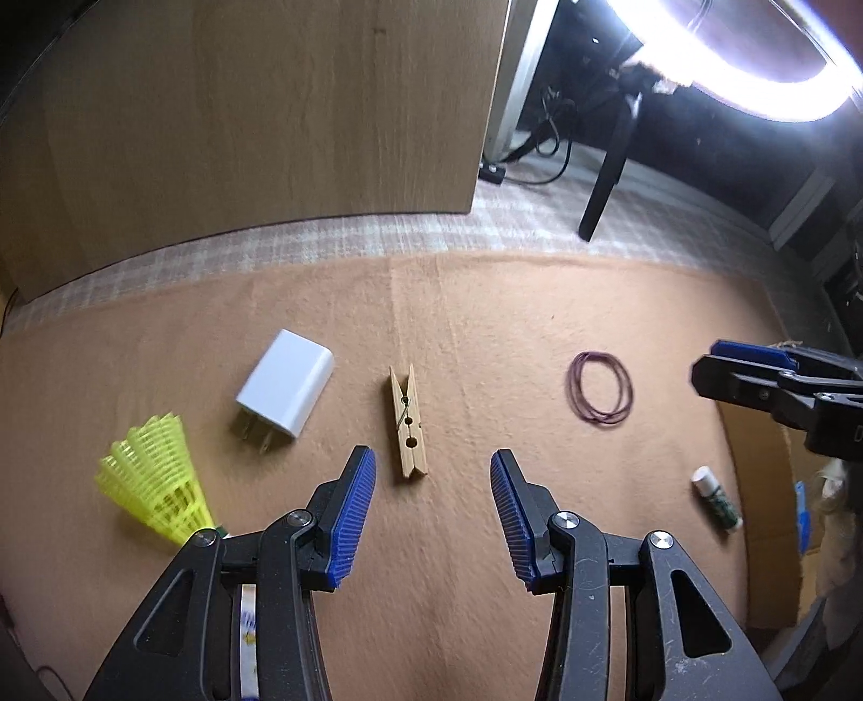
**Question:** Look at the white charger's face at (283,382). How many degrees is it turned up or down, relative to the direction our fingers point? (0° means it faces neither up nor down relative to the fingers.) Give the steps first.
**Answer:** Normal (right, down, forward): x=0.17, y=-0.48, z=-0.86
Fingers: x=0.00, y=-0.21, z=0.98
Result: 42 degrees up.

